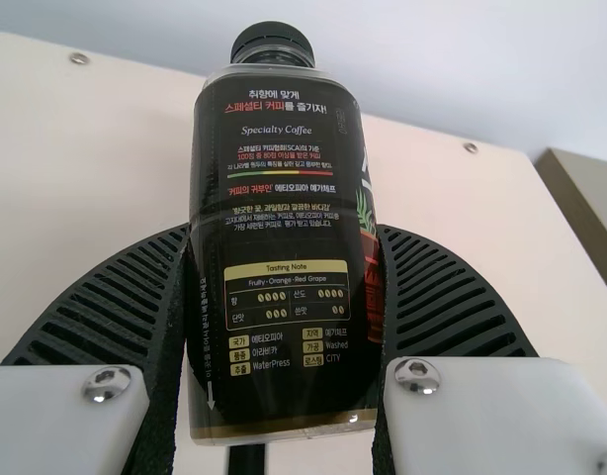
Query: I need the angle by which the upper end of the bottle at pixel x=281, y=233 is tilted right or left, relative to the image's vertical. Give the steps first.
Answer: Ends: upper x=281, y=22; lower x=282, y=441
Result: 0 degrees.
